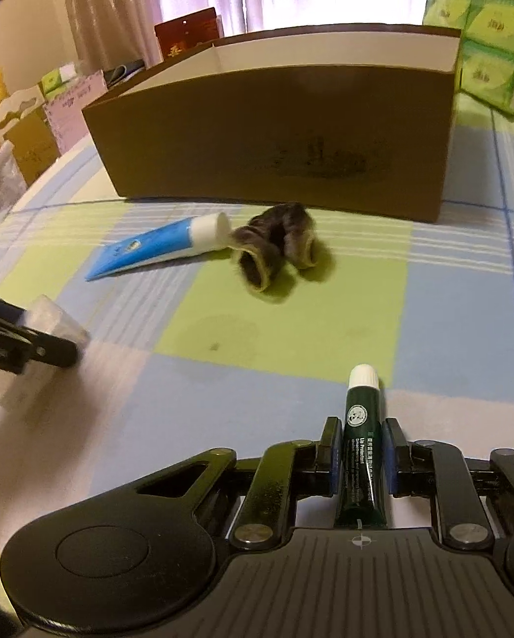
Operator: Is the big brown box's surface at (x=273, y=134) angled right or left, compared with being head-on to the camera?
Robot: left
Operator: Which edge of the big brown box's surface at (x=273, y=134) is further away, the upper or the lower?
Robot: lower
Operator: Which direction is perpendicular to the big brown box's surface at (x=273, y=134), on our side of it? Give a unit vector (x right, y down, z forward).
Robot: [-0.40, 0.79, -0.46]
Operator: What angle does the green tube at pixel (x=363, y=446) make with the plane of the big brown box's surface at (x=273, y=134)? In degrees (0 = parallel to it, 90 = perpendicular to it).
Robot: 63 deg
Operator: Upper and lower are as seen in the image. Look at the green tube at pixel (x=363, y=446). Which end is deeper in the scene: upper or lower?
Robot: upper
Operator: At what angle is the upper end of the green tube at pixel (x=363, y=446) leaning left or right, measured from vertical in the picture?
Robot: 1 deg right
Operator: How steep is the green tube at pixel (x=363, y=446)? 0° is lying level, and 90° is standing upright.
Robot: 22 deg
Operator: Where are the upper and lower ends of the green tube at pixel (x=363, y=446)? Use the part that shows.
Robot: (x=364, y=364) and (x=361, y=528)
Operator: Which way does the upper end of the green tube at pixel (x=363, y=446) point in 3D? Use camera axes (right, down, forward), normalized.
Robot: [0.25, -0.52, 0.82]
